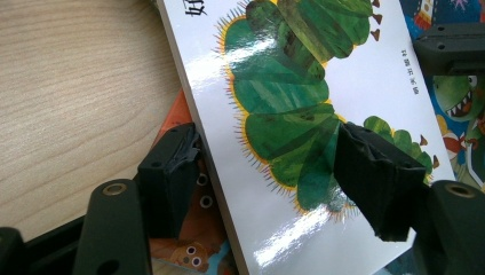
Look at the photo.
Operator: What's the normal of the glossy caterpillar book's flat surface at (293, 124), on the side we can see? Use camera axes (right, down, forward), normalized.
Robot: [0.34, -0.10, -0.94]
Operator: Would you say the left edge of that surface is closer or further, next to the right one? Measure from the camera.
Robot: closer
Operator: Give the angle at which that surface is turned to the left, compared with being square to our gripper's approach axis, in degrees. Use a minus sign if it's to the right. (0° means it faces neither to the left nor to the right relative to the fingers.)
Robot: -21
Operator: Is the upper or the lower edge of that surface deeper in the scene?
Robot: upper
